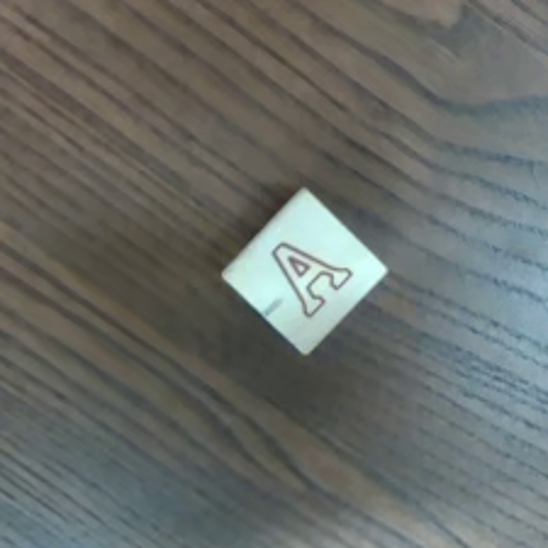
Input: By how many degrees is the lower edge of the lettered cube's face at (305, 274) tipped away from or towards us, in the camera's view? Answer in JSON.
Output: {"direction": "away", "degrees": 3}
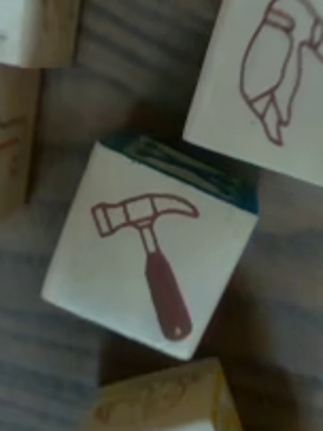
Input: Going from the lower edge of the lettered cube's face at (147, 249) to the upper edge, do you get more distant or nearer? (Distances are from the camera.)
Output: Nearer
